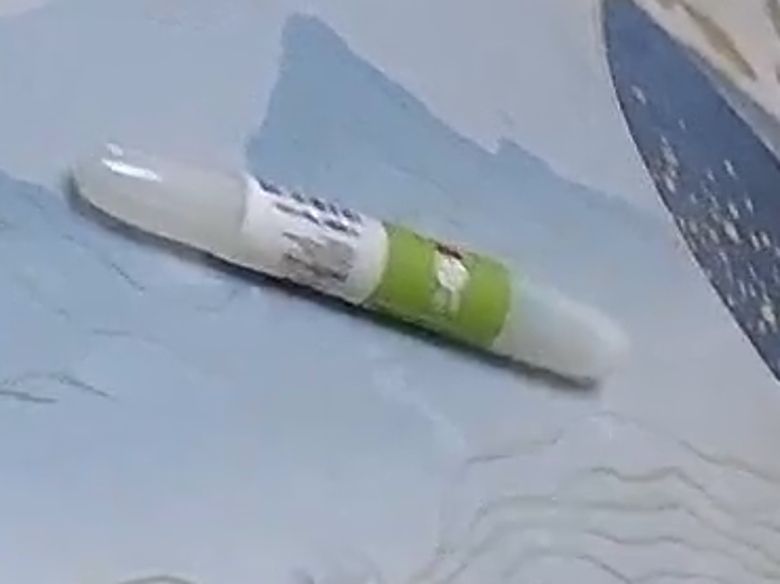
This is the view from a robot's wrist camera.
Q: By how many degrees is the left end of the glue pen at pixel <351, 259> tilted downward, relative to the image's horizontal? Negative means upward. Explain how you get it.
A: Ends: left <76, 166>; right <621, 361>
Result: -20
